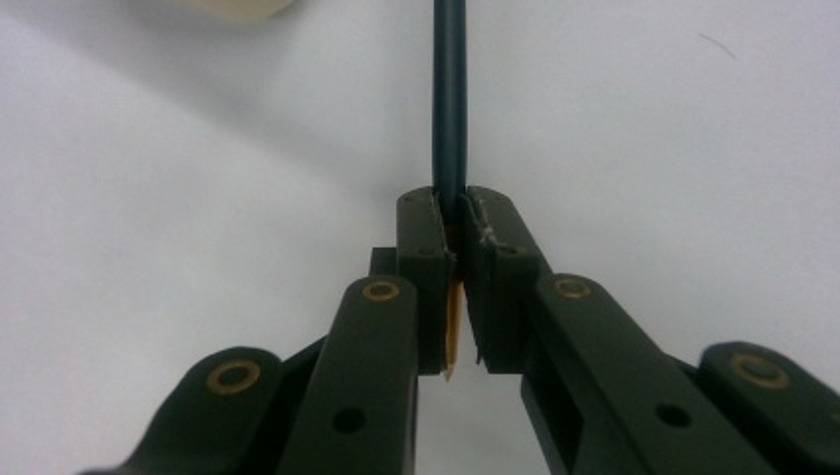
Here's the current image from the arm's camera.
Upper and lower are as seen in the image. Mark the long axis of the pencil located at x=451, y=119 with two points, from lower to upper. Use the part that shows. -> x=451, y=224 and x=451, y=0
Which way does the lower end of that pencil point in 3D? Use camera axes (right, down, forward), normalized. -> [0.01, 0.99, 0.16]
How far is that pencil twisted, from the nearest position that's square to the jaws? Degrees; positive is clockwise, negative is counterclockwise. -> -1
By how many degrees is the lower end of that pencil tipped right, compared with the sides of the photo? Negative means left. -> 0
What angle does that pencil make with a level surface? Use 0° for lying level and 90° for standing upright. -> 2 deg
